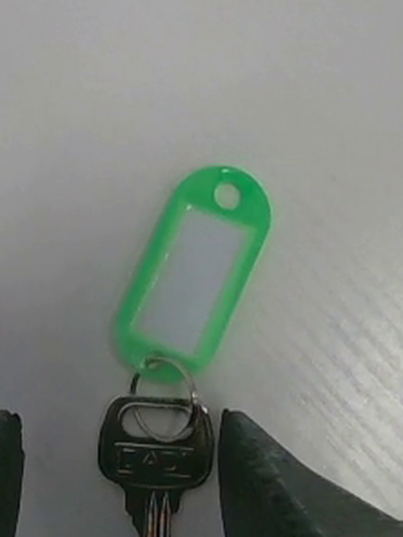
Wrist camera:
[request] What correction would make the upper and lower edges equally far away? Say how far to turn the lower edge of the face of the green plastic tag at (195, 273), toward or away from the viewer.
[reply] turn it away from the viewer by 7 degrees
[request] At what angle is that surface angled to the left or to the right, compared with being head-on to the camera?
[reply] to the right by 1 degree
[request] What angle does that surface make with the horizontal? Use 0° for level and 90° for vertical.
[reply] 2 degrees
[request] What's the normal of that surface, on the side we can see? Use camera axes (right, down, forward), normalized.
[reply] x=0.02, y=-0.12, z=-0.99
